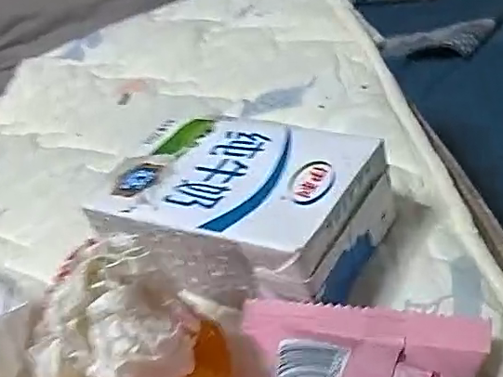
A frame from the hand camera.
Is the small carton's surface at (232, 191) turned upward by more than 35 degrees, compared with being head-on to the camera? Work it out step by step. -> Normal (right, down, forward): (-0.28, -0.76, -0.58)
Result: Yes.
